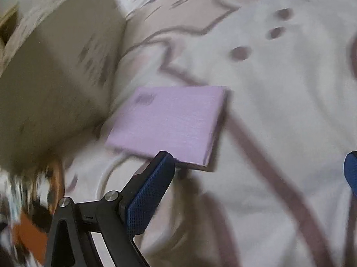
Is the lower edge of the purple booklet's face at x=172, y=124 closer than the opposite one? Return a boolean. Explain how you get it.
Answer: Normal (right, down, forward): [-0.46, -0.46, -0.76]
Result: true
